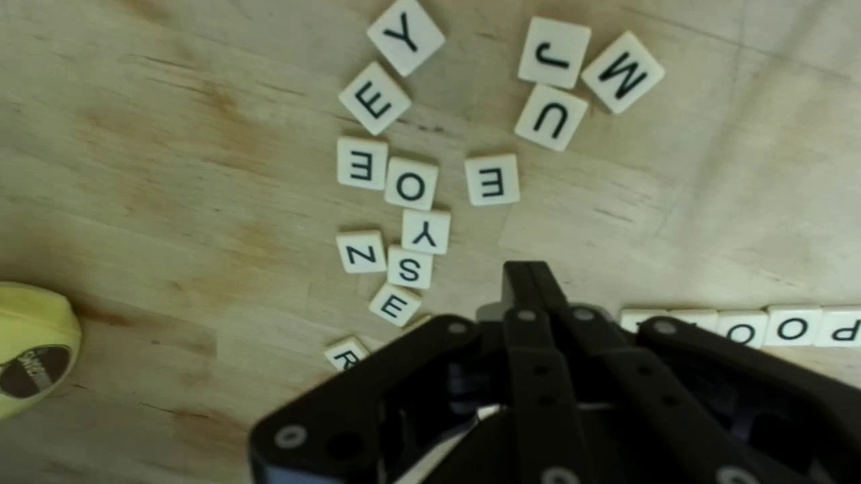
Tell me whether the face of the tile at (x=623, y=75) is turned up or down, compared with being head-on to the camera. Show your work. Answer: Normal (right, down, forward): (-0.14, 0.51, -0.85)
Result: down
